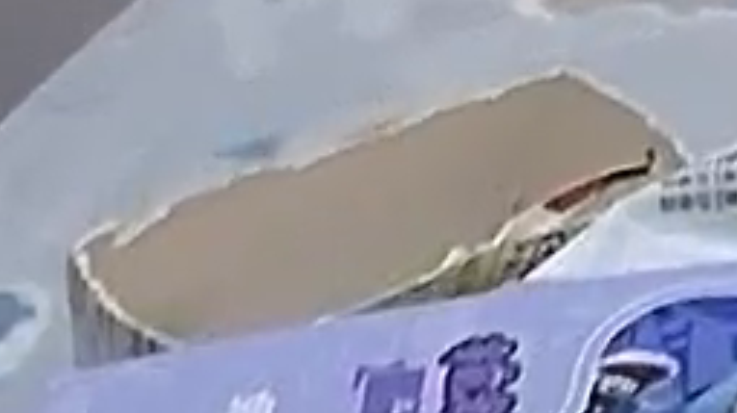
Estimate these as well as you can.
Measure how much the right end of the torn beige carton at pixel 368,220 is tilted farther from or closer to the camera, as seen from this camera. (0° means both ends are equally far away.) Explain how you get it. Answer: Ends: right 669,132; left 72,325
Axis, left to right (right, down, forward): (0.89, -0.29, 0.34)
Result: Farther from the camera by 20°
